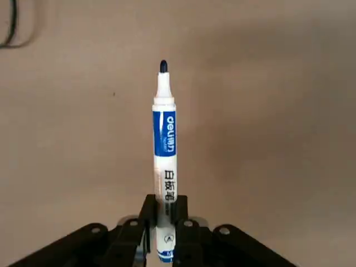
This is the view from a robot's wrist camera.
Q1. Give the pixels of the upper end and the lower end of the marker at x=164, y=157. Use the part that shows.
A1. x=163, y=60 and x=166, y=262

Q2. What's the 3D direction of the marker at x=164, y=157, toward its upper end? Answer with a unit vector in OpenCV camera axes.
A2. x=-0.01, y=-0.99, z=-0.16

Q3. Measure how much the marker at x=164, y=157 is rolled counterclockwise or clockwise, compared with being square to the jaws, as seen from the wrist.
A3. 0 degrees

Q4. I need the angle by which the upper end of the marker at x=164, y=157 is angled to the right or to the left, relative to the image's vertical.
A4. left by 1 degree

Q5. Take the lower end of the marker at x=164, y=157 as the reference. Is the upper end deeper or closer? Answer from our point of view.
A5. closer

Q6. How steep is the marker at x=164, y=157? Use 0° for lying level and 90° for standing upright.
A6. 10 degrees

